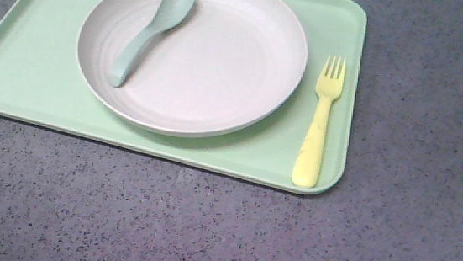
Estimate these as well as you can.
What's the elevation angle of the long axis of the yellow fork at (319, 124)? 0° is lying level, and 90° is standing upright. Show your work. Ends: upper (338, 56); lower (301, 186)
Axis, lower to upper (right, down, forward): x=0.30, y=-0.72, z=0.63
Up: x=0.09, y=-0.61, z=-0.79
Result: 2 degrees.
